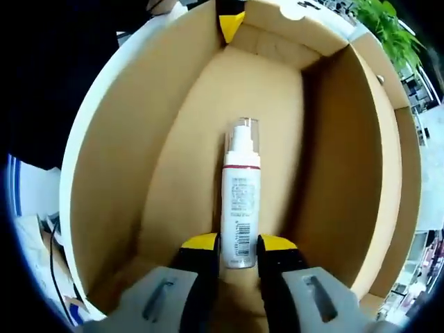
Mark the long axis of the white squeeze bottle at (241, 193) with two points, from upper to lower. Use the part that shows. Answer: (243, 118) and (236, 268)
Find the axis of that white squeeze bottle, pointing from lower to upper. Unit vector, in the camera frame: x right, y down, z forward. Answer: x=0.05, y=-0.99, z=0.12
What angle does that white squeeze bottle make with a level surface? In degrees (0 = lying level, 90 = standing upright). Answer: 1 degree
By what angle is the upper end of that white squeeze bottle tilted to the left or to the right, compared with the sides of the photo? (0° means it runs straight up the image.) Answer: right by 3 degrees
